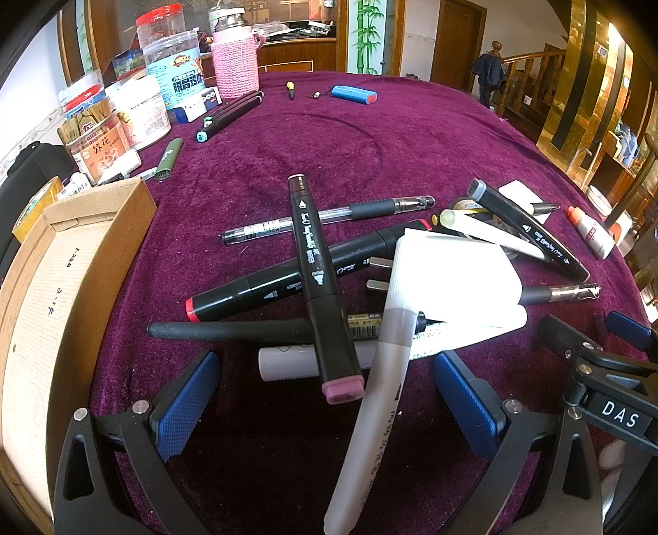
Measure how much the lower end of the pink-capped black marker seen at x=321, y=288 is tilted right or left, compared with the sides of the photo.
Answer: Right by 12 degrees.
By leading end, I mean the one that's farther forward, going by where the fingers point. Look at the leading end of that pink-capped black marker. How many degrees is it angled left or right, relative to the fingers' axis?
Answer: Left by 12 degrees.
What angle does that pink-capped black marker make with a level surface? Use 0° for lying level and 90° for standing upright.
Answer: 6 degrees.
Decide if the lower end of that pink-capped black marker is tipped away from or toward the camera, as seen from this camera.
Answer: Toward the camera.
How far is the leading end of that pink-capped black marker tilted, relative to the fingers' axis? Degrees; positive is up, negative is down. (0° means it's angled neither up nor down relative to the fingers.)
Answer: 34
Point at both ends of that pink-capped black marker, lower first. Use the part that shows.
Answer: x=345, y=403 and x=298, y=174
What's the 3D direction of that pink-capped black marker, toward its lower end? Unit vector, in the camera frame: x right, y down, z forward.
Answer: x=0.18, y=0.73, z=-0.66
